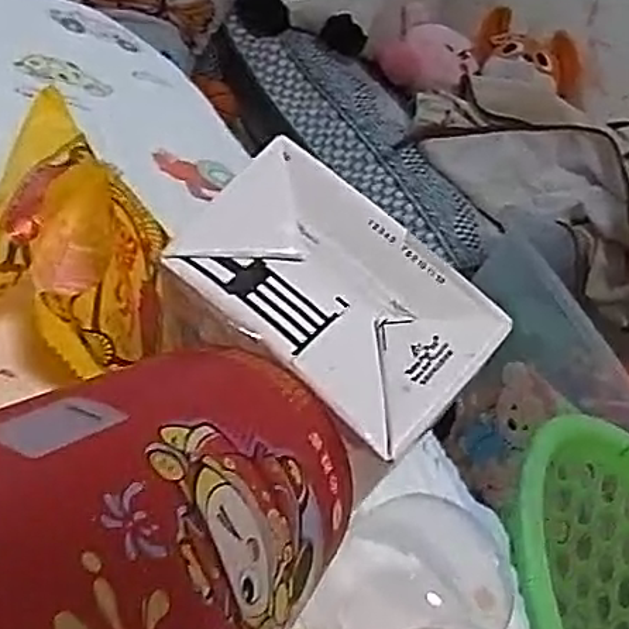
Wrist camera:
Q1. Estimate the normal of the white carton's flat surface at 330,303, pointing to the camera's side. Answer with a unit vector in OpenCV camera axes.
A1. x=0.15, y=-0.44, z=-0.88

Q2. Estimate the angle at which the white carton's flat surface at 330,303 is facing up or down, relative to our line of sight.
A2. Up by 27°.

